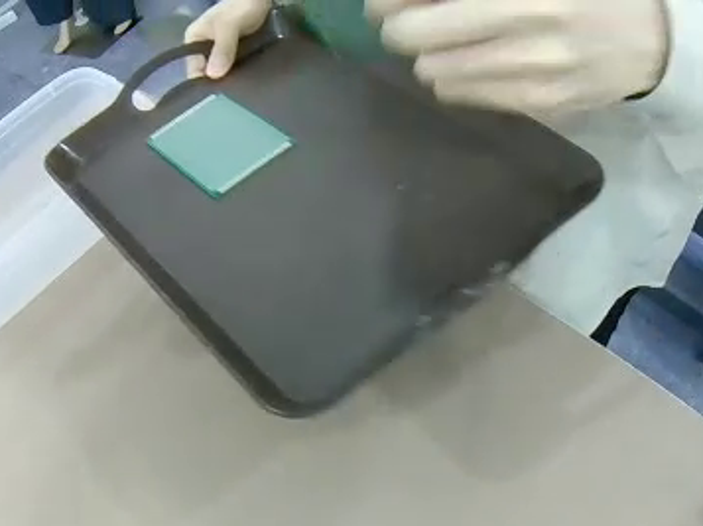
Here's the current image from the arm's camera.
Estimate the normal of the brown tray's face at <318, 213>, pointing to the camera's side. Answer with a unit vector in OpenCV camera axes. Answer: [-0.12, -0.60, -0.79]
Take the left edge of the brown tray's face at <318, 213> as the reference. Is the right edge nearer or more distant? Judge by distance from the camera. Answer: Nearer
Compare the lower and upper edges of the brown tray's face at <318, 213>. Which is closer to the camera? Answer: Lower
